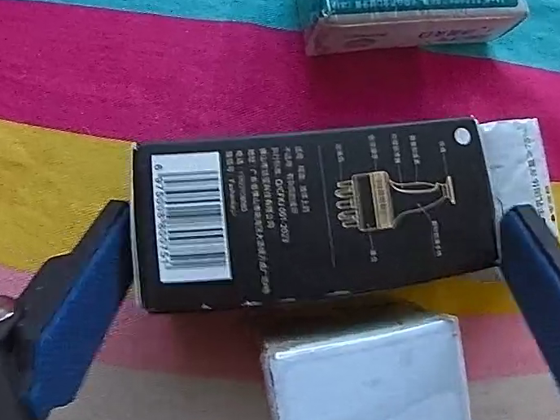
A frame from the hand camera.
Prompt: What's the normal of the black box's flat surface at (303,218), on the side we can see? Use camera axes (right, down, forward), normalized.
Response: (0.07, -0.09, -0.99)

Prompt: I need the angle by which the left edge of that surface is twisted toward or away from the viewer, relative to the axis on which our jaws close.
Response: 7 degrees toward the viewer

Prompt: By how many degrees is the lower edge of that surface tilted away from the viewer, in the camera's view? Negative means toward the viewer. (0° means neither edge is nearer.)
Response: -5

